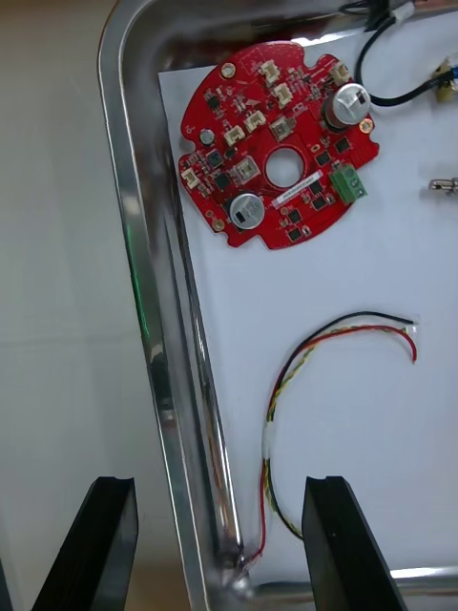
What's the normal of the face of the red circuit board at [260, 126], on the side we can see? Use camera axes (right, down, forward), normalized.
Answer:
[0.03, 0.32, -0.95]
